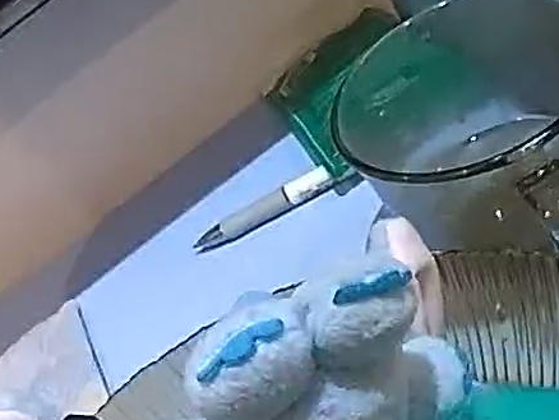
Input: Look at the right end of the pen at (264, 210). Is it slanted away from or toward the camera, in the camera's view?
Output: Toward.
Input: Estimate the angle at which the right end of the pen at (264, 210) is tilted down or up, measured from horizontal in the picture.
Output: 28 deg up.
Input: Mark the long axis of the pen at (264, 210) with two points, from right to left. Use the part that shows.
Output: (335, 172) and (193, 249)
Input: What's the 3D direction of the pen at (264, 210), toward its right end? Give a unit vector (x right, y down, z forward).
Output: (0.85, -0.46, -0.26)
